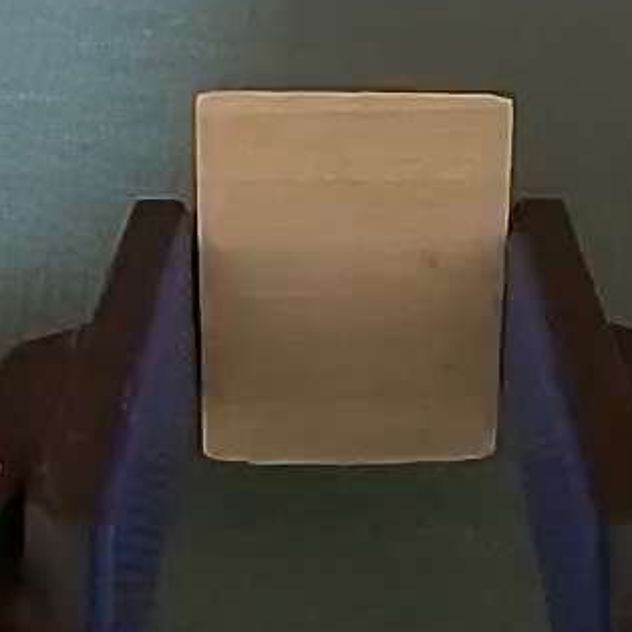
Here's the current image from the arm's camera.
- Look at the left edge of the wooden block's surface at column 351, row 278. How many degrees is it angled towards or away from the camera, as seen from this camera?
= 3° away.
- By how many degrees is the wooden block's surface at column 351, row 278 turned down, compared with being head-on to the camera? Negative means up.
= 19
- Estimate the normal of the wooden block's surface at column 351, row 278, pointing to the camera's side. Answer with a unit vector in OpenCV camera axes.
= x=-0.08, y=0.36, z=-0.93
